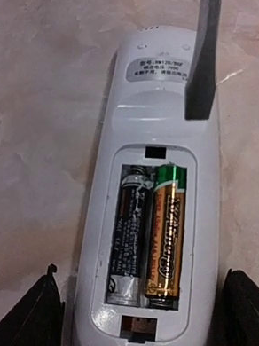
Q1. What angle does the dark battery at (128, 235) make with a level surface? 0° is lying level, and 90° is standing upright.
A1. 1 deg.

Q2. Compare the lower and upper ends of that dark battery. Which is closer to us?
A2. Lower.

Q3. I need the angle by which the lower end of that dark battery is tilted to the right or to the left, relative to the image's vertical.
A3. Left by 6 deg.

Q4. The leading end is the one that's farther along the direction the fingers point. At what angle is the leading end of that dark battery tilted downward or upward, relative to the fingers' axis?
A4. Up by 35 deg.

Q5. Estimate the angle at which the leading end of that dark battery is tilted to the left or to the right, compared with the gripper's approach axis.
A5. Right by 8 deg.

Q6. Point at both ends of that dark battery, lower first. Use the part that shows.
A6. (121, 305) and (136, 165)

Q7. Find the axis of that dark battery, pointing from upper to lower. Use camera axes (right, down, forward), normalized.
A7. (-0.11, 0.93, -0.36)

